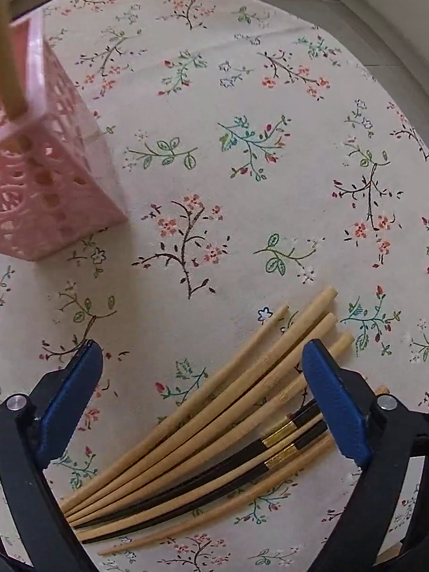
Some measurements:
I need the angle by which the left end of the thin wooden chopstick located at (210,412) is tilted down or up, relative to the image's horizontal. 40 degrees down
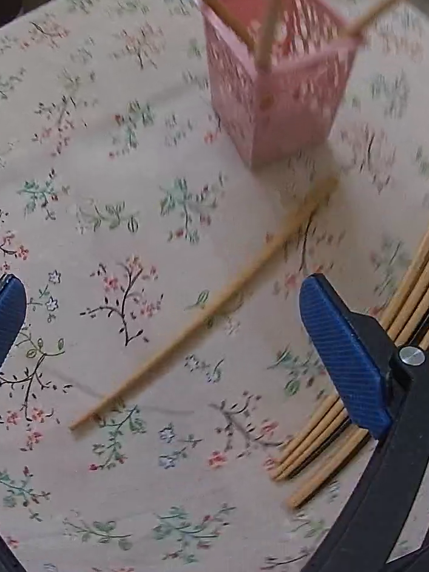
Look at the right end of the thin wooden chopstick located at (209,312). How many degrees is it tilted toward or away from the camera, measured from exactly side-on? 7 degrees away from the camera
